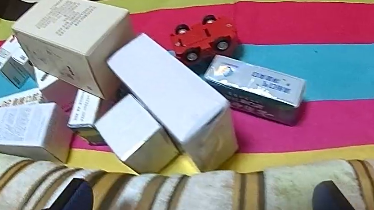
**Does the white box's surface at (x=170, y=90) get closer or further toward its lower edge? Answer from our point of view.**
closer

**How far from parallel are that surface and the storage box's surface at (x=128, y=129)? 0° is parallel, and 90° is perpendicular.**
1°

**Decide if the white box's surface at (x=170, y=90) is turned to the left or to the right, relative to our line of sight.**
left

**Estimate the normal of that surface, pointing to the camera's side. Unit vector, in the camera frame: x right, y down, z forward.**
[-0.23, -0.50, -0.84]

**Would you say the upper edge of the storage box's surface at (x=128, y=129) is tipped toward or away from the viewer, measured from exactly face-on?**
away

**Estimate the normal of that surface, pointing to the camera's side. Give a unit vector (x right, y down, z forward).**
[-0.24, -0.51, -0.82]

